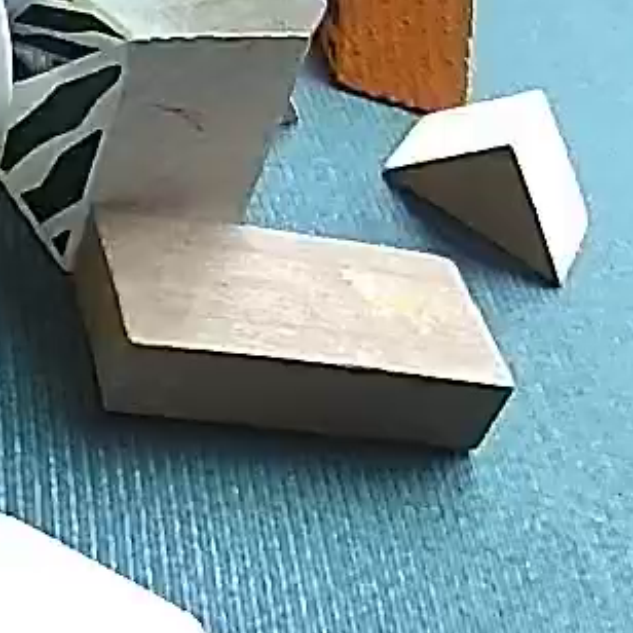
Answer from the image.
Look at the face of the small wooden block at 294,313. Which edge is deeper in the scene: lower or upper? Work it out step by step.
Normal (right, down, forward): (0.37, -0.71, -0.60)
Result: the upper edge
